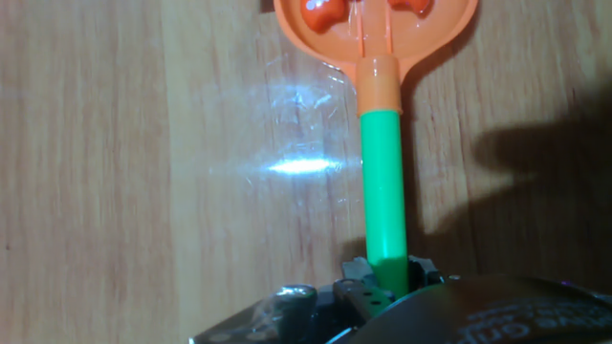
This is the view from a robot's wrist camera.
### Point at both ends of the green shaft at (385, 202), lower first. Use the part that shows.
(391, 297) and (380, 110)

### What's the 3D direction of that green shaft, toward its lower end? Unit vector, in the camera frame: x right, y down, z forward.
x=0.03, y=0.99, z=-0.16

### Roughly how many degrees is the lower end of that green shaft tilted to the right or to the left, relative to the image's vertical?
right by 3 degrees

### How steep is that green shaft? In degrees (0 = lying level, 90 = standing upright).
11 degrees

